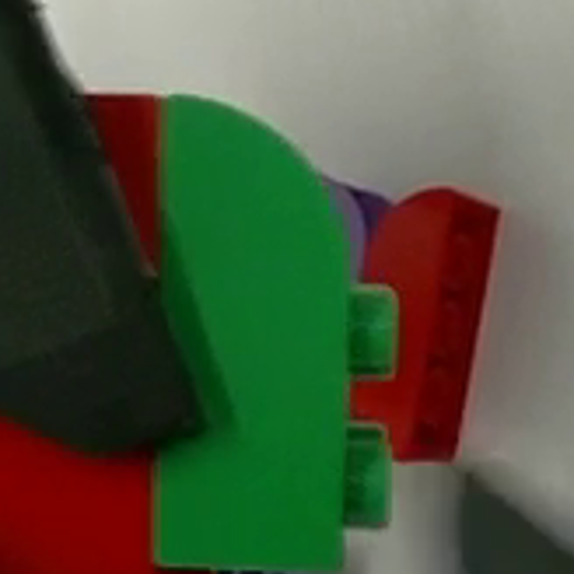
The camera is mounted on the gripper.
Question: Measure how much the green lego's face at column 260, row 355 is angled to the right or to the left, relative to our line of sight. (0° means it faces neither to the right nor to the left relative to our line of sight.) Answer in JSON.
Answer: {"direction": "right", "degrees": 1}

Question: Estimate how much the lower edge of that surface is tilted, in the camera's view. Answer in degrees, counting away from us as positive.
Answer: 3

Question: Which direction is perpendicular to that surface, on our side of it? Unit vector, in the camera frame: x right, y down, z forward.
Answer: (0.04, 0.00, -1.00)

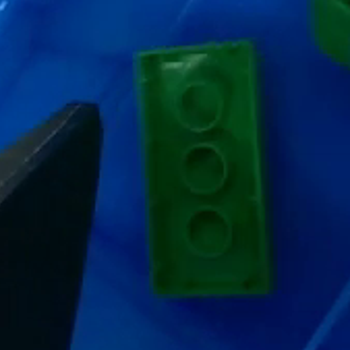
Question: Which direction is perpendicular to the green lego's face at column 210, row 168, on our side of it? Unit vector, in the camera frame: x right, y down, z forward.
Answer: (-0.25, 0.07, -0.97)

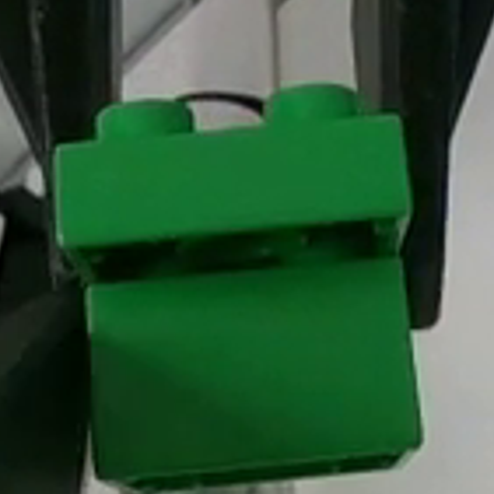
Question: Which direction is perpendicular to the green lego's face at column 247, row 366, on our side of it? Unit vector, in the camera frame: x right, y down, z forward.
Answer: (-0.01, -0.02, -1.00)

